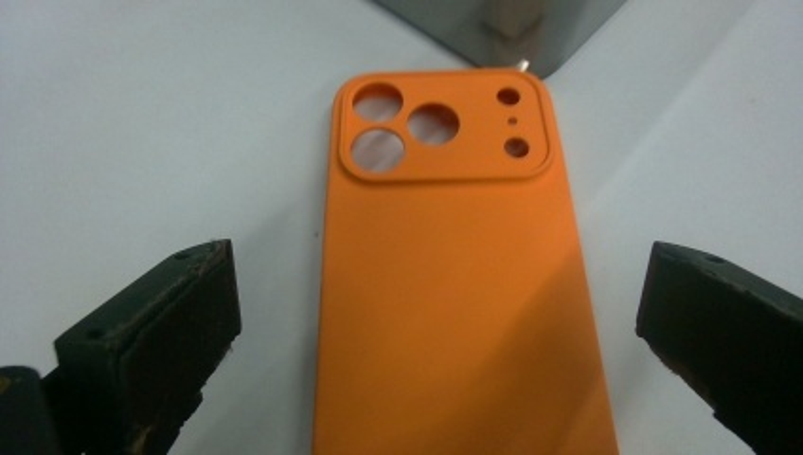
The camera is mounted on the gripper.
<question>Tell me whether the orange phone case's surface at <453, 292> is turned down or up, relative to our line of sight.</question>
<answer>up</answer>
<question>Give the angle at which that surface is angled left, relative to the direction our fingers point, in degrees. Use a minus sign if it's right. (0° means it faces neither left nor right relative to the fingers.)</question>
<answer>1</answer>
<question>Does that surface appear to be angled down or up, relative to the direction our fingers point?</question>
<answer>up</answer>
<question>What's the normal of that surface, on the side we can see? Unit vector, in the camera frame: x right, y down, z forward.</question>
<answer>(-0.02, -0.35, -0.94)</answer>
